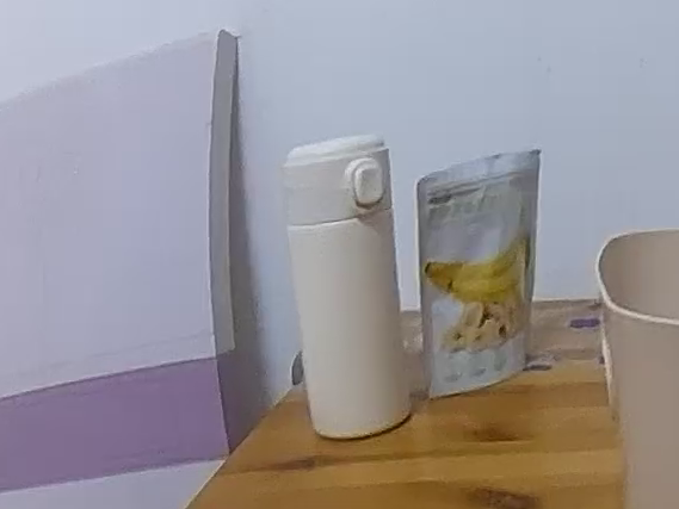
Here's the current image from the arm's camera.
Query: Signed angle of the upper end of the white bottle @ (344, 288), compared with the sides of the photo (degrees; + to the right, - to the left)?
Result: -6
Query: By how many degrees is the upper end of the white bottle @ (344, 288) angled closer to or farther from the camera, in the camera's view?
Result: 15° closer to the camera
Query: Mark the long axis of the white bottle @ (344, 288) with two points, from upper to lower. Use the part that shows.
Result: (333, 139) and (362, 438)
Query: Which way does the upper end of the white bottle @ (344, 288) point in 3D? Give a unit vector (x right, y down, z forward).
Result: x=-0.13, y=-0.97, z=-0.21
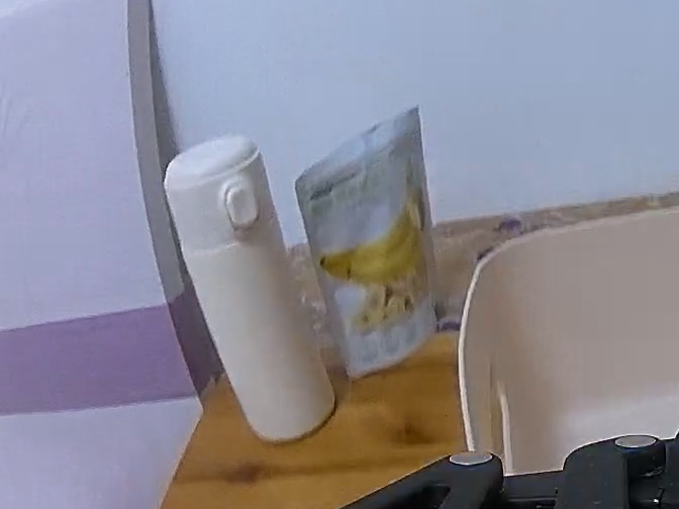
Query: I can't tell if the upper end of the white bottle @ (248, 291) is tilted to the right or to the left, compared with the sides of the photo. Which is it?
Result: to the left
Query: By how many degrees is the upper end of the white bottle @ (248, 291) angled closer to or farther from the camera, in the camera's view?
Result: 26° closer to the camera
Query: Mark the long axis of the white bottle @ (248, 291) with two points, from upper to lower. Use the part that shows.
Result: (209, 141) and (301, 436)
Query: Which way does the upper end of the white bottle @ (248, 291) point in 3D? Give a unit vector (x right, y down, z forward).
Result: x=-0.23, y=-0.88, z=-0.41
